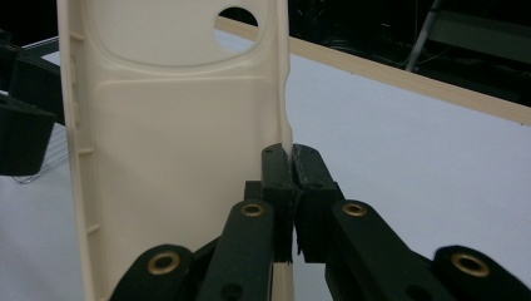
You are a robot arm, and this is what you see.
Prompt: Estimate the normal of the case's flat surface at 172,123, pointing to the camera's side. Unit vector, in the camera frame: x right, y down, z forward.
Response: [0.00, 0.08, -1.00]

